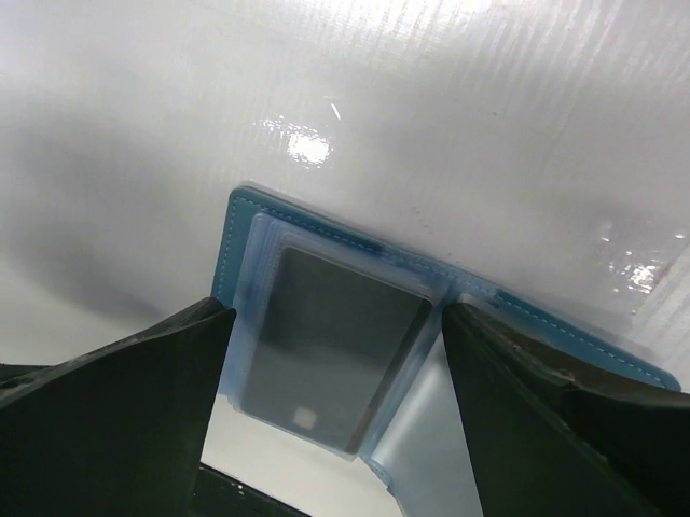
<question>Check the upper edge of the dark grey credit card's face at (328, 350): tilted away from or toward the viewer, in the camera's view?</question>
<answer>Toward.</answer>
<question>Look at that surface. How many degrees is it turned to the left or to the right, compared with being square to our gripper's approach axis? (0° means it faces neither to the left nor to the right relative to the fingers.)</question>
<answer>14 degrees left.</answer>
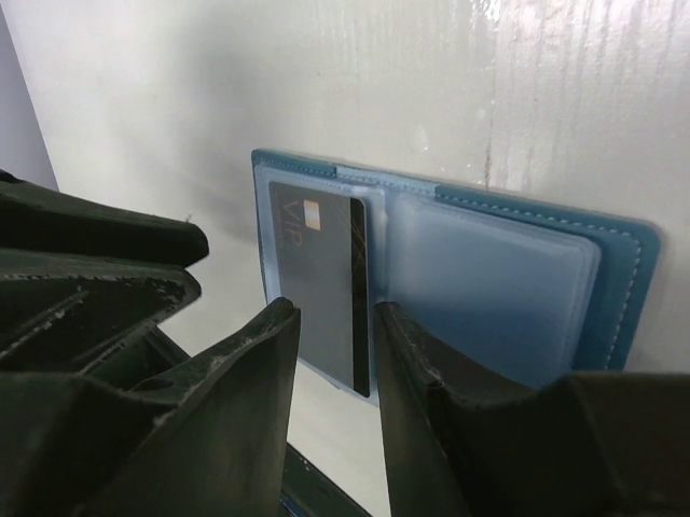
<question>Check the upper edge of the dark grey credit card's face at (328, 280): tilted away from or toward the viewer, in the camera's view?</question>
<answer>Toward.</answer>
